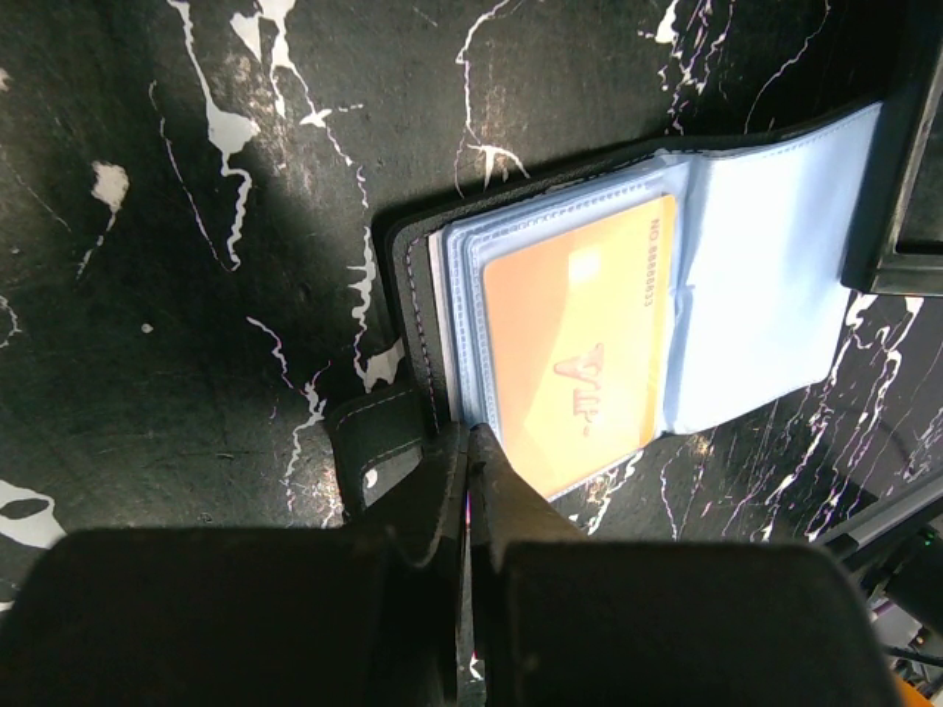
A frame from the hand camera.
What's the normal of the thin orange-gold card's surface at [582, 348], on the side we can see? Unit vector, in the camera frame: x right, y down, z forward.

(0.46, 0.45, -0.76)

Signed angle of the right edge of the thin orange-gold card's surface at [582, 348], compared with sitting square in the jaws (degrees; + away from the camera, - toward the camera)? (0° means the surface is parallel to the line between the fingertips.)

28

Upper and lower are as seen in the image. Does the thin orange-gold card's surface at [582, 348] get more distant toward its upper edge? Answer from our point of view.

No

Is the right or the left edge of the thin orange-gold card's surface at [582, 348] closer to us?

The left edge

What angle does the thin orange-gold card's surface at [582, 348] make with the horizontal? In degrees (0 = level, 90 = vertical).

2 degrees

